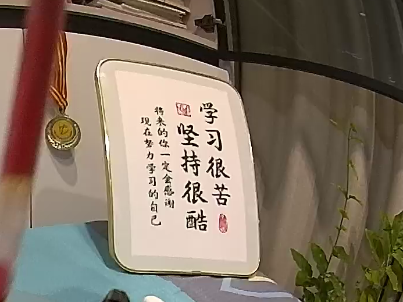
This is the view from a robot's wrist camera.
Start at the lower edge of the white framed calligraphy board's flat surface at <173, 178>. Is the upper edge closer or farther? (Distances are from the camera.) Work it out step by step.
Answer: Normal (right, down, forward): [0.50, -0.29, -0.81]
Result: farther
